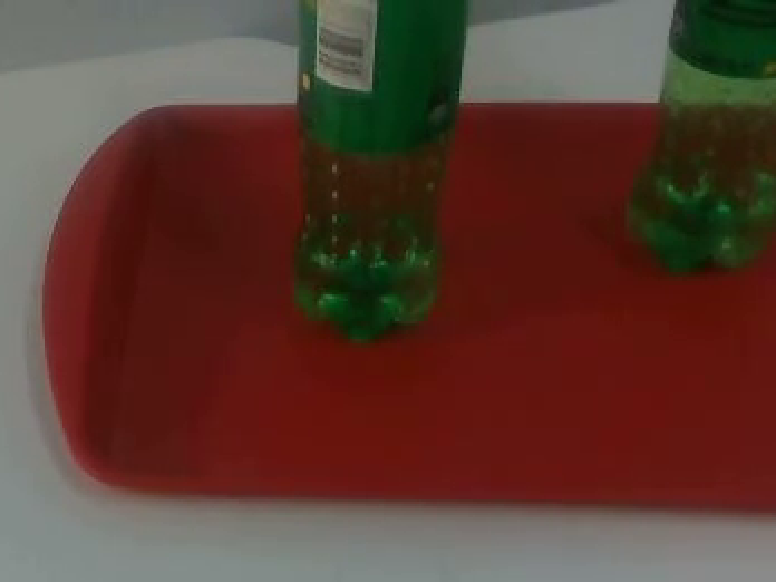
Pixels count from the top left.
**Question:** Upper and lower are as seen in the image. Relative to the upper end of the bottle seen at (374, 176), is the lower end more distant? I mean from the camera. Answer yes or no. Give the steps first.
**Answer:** Ends: lower (361, 339); upper (387, 0)
Axis, upper to lower (right, down, forward): (-0.06, 0.73, 0.68)
Result: Yes

